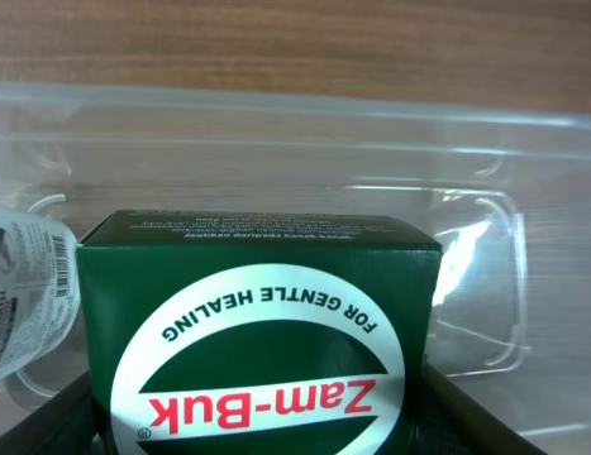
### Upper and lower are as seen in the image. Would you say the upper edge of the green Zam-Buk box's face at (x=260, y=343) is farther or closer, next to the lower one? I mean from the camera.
Closer.

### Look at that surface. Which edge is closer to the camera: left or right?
Left.

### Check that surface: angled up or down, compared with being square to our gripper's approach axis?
Up.

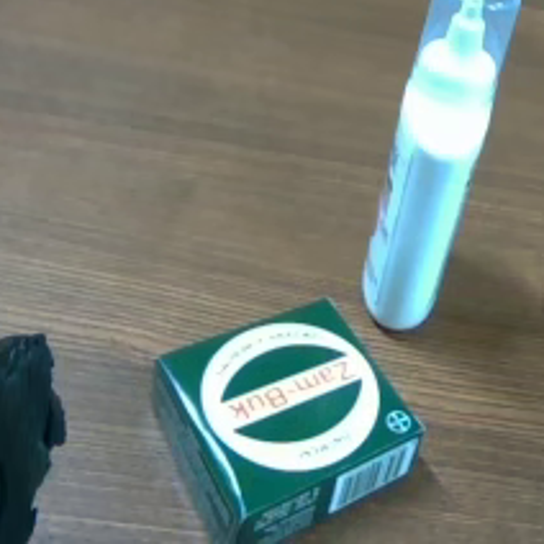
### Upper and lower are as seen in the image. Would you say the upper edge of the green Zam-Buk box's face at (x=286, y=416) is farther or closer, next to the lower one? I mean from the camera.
Farther.

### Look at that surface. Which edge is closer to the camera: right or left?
Left.

